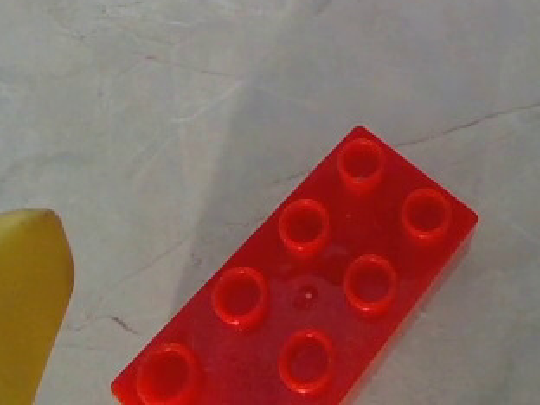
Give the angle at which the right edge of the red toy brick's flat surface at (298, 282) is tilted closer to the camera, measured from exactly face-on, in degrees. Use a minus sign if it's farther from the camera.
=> 3
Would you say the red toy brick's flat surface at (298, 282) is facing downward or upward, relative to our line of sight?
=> Upward.
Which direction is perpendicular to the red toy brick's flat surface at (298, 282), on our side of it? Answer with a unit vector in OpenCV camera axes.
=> [-0.08, -0.34, -0.94]
